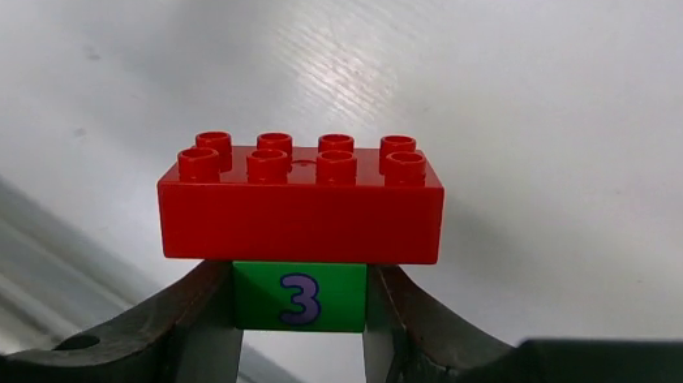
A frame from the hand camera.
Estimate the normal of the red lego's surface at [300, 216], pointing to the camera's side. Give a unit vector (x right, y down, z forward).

[-0.03, 0.32, -0.95]

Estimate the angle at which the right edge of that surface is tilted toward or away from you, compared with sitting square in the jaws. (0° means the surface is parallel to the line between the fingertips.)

Toward me by 3 degrees.

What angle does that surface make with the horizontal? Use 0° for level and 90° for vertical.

14 degrees.

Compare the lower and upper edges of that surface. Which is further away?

The lower edge.

